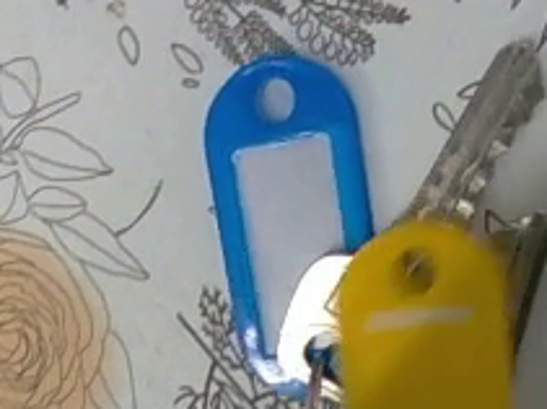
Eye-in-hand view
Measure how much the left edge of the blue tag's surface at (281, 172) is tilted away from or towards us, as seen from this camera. 19 degrees away
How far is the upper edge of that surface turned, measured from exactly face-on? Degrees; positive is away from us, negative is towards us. -4
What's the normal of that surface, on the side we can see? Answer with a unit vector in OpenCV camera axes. [-0.33, 0.09, -0.94]
